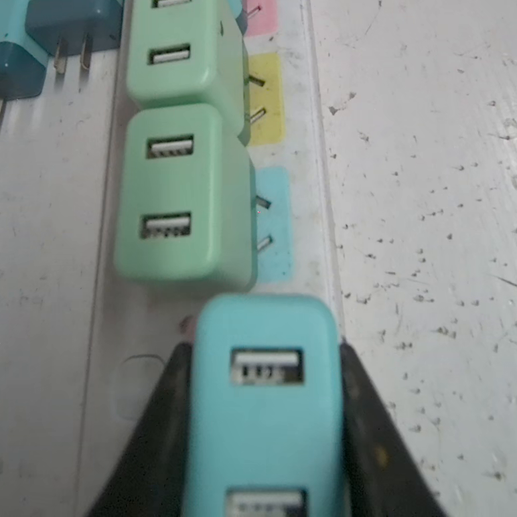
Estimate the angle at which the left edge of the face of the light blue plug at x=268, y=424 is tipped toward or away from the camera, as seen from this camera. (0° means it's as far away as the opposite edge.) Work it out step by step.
Normal (right, down, forward): x=-0.04, y=-0.12, z=-0.99
Result: 1° away
